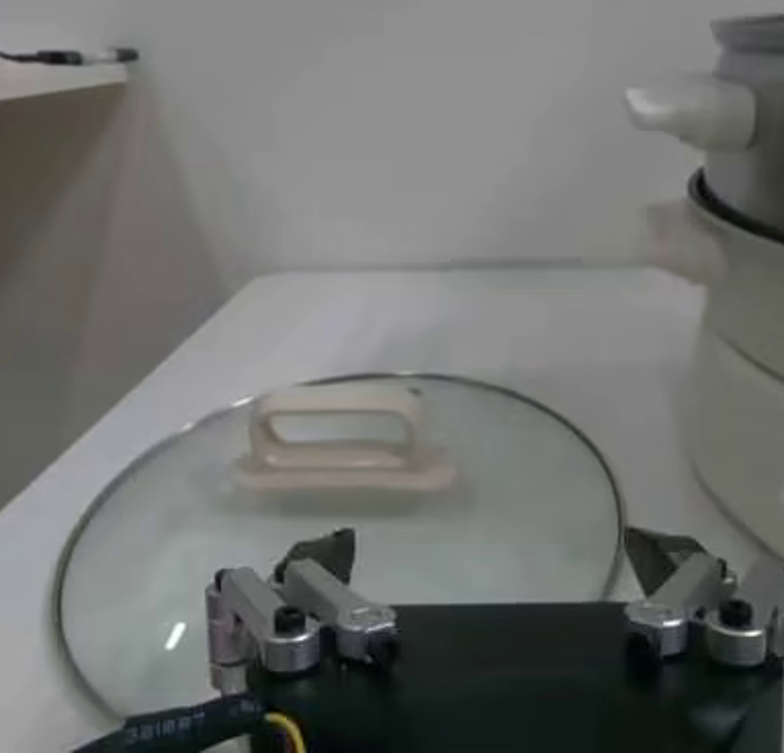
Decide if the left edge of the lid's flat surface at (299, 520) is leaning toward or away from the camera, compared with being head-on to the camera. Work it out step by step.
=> Normal (right, down, forward): x=-0.11, y=-0.87, z=-0.47
Result: away from the camera
